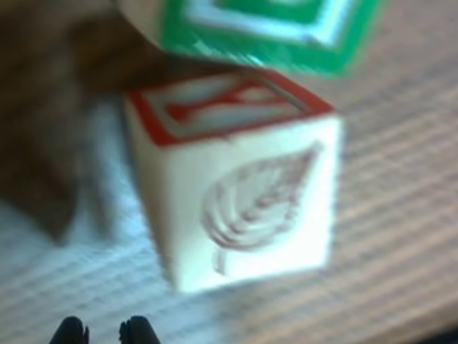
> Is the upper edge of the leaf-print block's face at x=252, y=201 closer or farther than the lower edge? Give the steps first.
Normal (right, down, forward): [0.33, 0.40, -0.86]
Result: Closer.
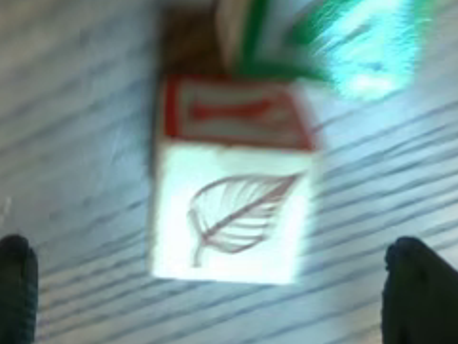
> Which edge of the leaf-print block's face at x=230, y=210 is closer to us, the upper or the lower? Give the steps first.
Normal (right, down, forward): [0.06, 0.50, -0.86]
Result: The upper edge.
